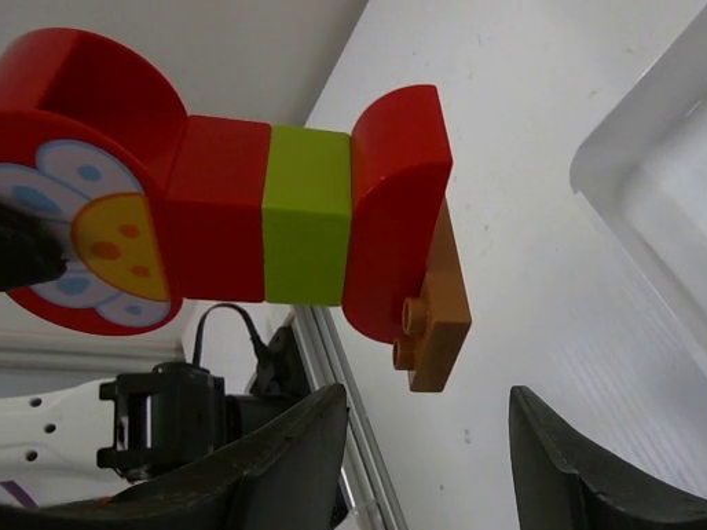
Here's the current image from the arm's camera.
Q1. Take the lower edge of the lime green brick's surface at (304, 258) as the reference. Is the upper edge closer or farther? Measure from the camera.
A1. Closer

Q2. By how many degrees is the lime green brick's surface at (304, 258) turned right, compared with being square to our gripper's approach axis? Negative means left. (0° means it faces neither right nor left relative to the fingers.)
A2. 8

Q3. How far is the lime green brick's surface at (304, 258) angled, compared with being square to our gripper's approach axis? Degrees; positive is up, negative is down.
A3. 1

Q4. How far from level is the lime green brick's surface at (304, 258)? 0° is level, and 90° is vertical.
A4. 76°

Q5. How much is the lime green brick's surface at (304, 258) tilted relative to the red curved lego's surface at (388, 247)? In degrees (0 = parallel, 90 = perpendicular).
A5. 0°

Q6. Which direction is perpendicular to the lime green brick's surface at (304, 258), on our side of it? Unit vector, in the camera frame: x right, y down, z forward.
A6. (0.02, 0.67, -0.74)

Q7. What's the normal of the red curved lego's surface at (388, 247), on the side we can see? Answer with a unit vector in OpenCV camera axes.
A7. (0.01, 0.67, -0.74)

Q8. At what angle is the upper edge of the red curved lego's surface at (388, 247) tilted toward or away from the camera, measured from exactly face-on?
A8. 40° toward

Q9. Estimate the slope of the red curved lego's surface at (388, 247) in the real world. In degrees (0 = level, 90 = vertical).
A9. 76°

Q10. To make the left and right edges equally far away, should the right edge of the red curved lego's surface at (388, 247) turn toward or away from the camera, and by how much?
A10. Turn it 4° toward the camera

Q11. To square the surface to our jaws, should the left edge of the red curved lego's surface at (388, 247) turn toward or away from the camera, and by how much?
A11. Turn it 8° away from the camera

